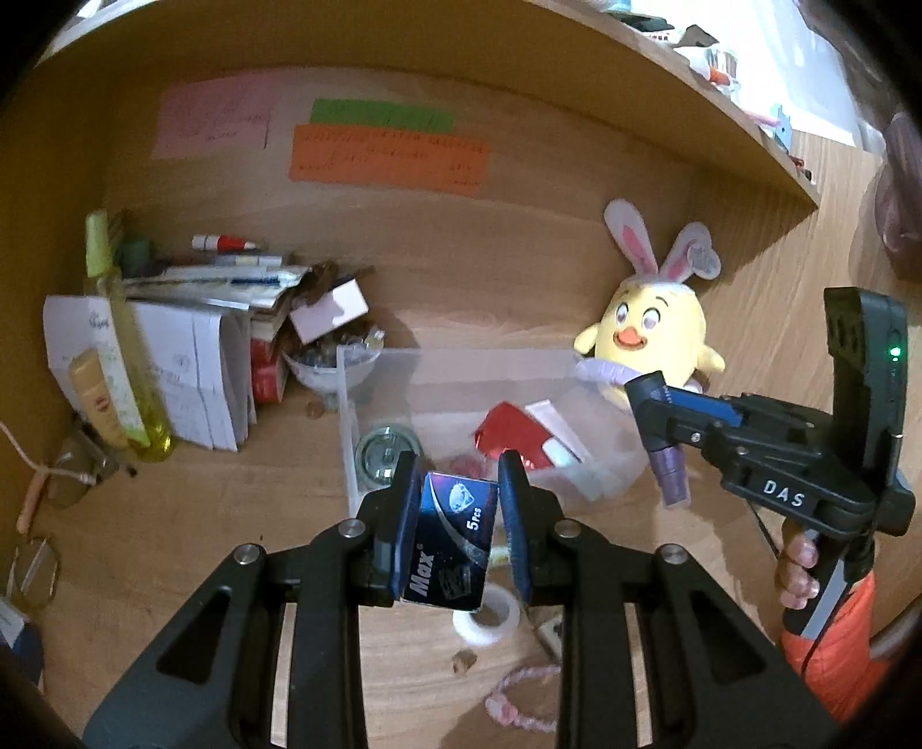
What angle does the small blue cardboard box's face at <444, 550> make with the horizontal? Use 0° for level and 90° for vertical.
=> 24°
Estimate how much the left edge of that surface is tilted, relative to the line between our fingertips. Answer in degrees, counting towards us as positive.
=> 4
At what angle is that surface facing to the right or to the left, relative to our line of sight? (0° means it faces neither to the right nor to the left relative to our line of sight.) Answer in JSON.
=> {"direction": "right", "degrees": 2}
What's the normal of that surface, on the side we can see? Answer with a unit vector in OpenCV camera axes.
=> [0.08, -0.55, -0.83]
